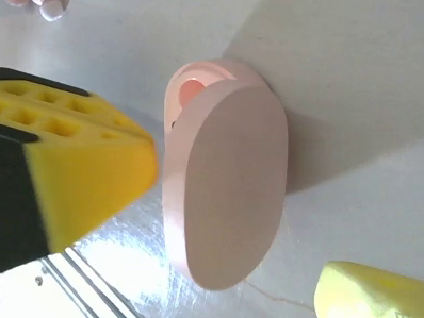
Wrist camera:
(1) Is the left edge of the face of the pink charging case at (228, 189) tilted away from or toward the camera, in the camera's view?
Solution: toward the camera
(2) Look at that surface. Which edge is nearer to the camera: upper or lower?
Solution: the upper edge
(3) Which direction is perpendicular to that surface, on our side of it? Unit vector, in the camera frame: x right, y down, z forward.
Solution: (0.75, 0.17, -0.64)
